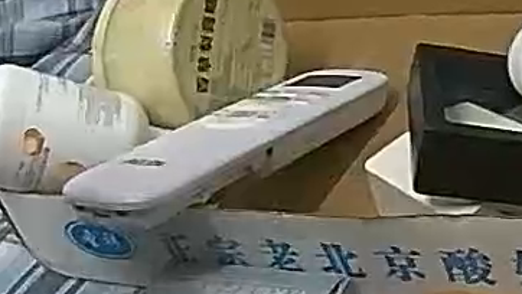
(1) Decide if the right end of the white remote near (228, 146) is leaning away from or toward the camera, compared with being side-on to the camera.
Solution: away from the camera
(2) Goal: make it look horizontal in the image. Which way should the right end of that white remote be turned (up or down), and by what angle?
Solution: turn it 24° down
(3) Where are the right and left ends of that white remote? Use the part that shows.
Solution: (387, 80) and (73, 217)
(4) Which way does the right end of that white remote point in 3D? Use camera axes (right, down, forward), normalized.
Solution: [0.62, -0.27, 0.73]
